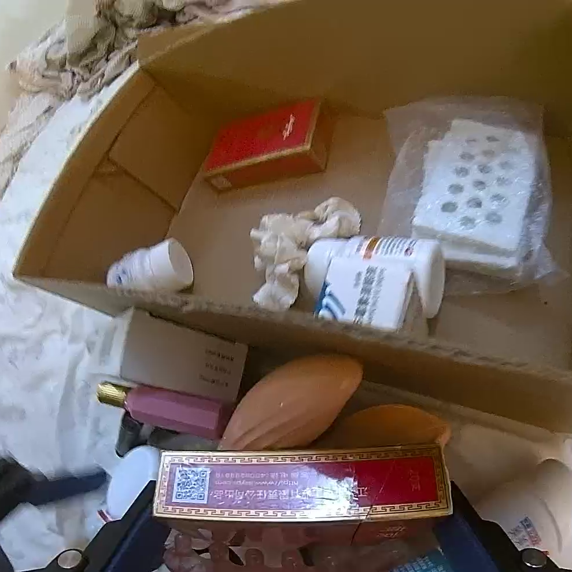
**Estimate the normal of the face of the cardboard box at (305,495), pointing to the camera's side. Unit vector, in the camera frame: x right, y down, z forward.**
(-0.09, -0.72, -0.69)

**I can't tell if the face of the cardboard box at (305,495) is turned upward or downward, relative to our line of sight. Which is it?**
Upward.

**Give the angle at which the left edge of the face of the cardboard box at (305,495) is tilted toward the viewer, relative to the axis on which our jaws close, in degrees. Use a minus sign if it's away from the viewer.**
-4

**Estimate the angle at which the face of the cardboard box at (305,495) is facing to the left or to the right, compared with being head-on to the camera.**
3° to the left.

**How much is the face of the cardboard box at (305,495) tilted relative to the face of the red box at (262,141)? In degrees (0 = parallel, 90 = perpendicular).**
30°.

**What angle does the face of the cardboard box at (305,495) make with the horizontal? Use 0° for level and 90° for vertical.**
25°.

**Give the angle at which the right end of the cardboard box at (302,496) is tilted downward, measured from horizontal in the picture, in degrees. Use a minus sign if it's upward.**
2

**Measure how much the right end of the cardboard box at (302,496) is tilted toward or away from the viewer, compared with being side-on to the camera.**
2° toward the viewer.

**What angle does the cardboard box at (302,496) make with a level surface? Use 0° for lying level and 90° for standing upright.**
20°.

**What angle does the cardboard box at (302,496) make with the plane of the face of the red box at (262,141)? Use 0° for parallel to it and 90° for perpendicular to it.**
23°.

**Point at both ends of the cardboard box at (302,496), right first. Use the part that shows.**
(450,493) and (154,485)

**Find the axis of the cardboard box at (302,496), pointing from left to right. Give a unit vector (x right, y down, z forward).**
(1.00, 0.00, -0.08)

